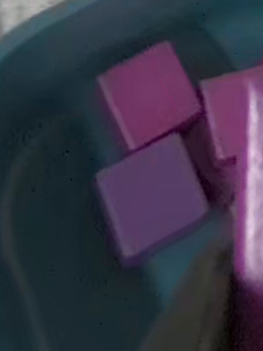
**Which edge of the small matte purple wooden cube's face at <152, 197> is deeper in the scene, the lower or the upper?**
the upper edge

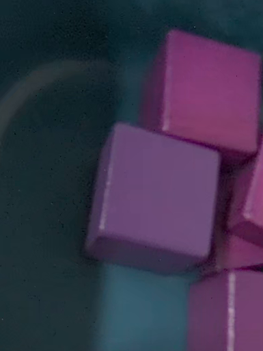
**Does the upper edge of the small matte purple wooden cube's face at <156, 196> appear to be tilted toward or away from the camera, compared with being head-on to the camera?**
away from the camera

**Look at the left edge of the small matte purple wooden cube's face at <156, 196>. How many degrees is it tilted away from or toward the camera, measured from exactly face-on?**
20 deg toward the camera

